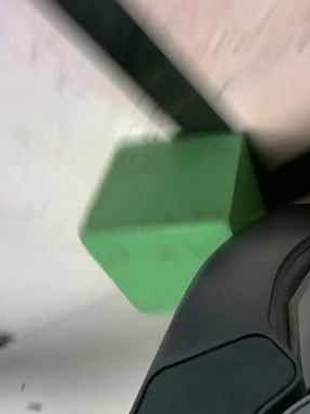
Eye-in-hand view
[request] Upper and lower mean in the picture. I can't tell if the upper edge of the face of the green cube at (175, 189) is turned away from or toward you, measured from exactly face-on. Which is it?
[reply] away
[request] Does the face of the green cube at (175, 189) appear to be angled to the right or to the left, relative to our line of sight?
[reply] left
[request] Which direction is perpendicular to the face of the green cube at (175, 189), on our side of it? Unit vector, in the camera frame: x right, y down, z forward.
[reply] (-0.36, -0.69, -0.63)
